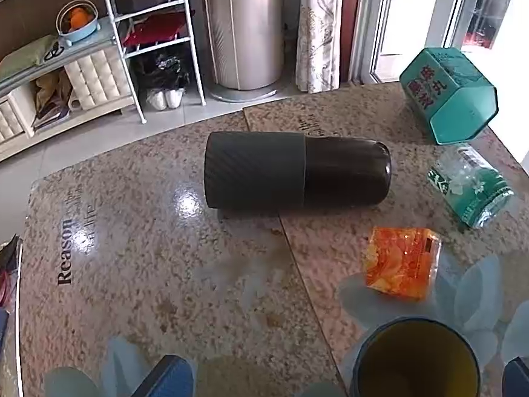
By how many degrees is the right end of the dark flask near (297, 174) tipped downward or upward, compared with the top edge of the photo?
0 degrees
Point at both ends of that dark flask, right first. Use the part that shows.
(391, 176) and (203, 176)
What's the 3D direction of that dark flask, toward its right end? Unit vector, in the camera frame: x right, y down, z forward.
(1.00, -0.01, 0.02)
